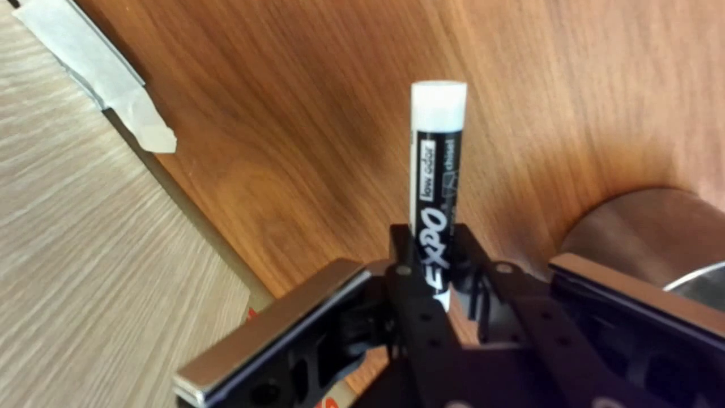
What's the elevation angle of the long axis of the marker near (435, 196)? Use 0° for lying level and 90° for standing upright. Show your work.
Ends: lower (433, 309); upper (437, 81)
Axis, upper to lower (right, down, forward): (0.06, 0.91, 0.42)
Up: (-0.01, 0.52, -0.85)
Result: 6°
